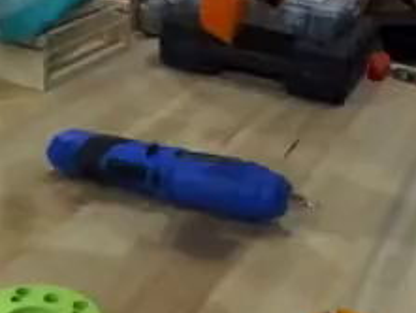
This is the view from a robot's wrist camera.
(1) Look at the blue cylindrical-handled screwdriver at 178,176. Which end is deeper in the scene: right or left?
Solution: The left end
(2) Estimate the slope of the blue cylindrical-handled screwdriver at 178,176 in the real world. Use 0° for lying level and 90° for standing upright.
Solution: 2 degrees
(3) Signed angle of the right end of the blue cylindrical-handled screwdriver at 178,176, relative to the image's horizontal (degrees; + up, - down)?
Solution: -13
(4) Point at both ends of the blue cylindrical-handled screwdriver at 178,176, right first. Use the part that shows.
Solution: 307,205 and 48,147
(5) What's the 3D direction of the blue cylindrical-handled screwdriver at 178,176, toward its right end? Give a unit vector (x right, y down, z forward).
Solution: x=0.94, y=0.20, z=-0.26
